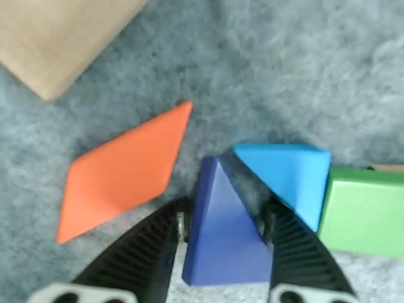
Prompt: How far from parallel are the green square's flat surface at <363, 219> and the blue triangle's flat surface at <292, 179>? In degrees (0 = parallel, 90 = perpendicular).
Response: 9 degrees

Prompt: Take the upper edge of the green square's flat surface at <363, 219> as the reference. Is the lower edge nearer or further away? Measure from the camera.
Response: Further away

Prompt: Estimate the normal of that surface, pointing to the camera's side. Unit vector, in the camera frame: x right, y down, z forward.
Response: x=-0.14, y=0.49, z=-0.86

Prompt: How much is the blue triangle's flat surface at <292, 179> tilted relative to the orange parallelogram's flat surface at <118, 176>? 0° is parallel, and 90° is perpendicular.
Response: 4 degrees

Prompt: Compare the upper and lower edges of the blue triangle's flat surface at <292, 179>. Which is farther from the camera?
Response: Lower

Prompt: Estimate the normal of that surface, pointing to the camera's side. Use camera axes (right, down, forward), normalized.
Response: x=-0.05, y=0.37, z=-0.93

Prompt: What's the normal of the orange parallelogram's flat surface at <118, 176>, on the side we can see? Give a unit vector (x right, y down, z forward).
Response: x=0.02, y=0.37, z=-0.93

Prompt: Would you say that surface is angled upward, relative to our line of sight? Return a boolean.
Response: False

